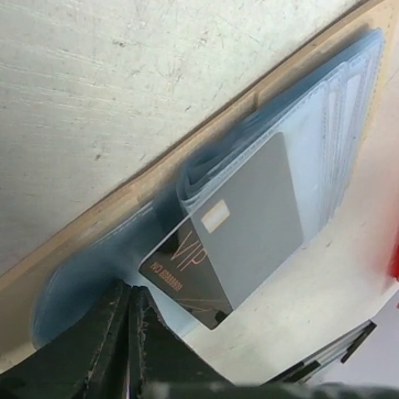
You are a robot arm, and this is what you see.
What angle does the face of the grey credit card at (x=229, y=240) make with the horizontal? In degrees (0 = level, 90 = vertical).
3°

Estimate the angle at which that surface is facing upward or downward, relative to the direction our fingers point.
upward by 3°

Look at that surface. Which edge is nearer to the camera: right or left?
the left edge

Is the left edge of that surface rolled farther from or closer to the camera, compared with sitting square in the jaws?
closer to the camera

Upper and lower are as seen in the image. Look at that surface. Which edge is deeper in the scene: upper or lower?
the lower edge

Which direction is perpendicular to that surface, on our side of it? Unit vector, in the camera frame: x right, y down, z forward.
(0.69, 0.53, -0.50)

